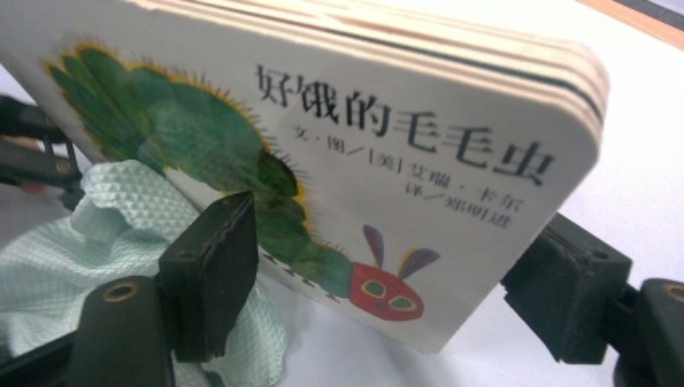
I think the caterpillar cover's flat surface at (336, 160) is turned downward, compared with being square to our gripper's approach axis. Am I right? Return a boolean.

true

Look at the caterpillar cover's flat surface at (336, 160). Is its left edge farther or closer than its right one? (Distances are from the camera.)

farther

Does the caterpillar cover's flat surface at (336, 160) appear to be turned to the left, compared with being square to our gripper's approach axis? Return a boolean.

true

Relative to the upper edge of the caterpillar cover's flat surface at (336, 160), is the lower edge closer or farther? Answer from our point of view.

farther

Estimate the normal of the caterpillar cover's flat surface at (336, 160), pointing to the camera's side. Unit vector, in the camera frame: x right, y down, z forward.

x=-0.46, y=0.70, z=-0.55

